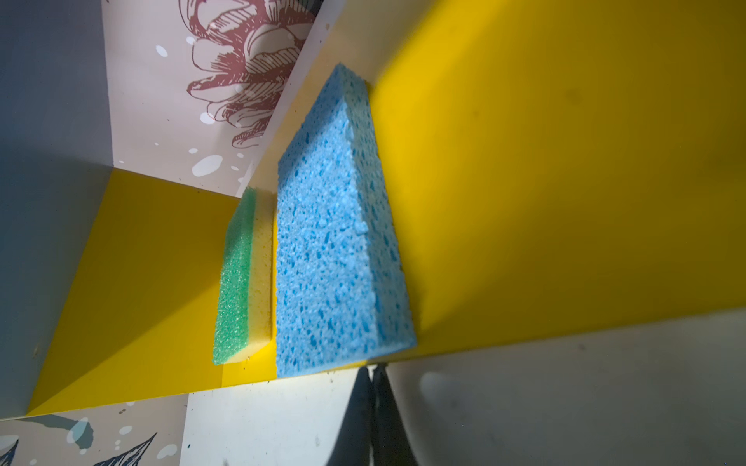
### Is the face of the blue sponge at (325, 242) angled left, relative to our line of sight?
yes

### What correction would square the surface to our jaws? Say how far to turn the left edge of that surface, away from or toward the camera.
turn it toward the camera by 49°

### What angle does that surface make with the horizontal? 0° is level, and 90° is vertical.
2°

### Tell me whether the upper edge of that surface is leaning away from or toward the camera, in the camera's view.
away from the camera

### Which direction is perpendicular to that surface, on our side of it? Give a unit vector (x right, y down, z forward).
x=-0.74, y=-0.16, z=-0.65

